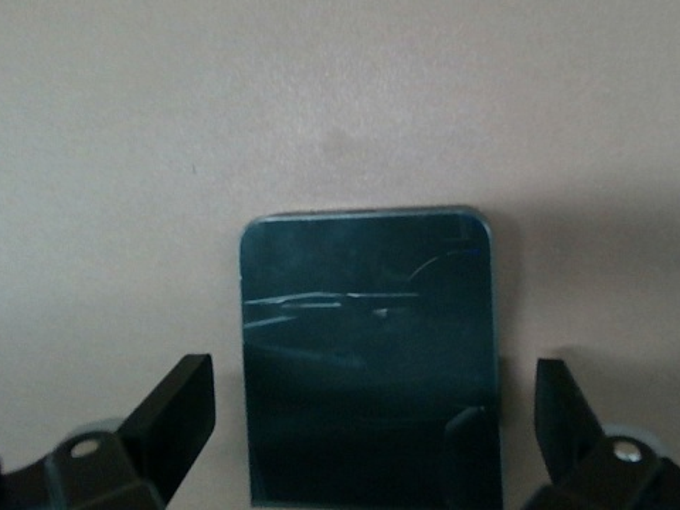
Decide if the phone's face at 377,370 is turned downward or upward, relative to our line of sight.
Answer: Downward
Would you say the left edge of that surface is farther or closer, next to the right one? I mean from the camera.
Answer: Farther
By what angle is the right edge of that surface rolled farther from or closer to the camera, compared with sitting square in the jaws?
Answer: 8° closer to the camera
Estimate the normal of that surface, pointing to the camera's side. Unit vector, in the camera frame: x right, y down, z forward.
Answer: x=-0.26, y=0.10, z=-0.96
